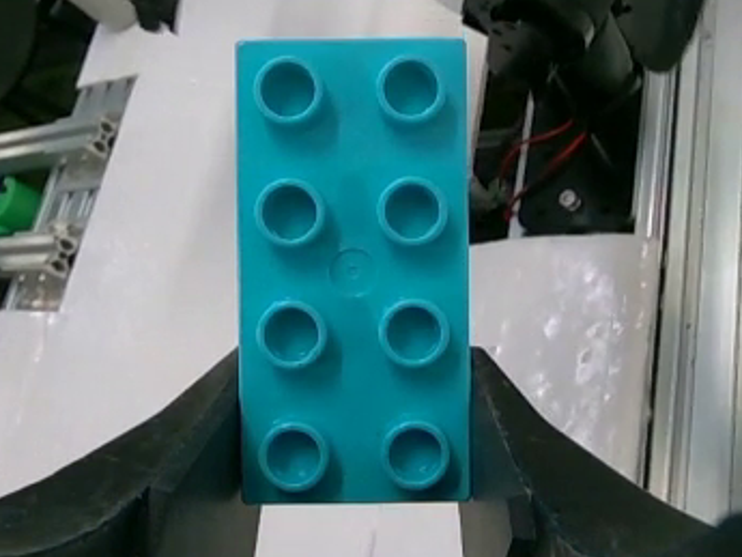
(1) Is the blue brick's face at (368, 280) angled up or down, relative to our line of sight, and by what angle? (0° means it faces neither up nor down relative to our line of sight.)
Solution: 1° down
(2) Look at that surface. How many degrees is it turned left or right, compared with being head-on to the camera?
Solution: 2° left
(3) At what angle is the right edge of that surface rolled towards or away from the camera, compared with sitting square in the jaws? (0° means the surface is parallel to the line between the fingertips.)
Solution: 0°
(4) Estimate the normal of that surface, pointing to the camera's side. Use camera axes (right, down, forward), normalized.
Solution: [-0.03, 0.01, -1.00]
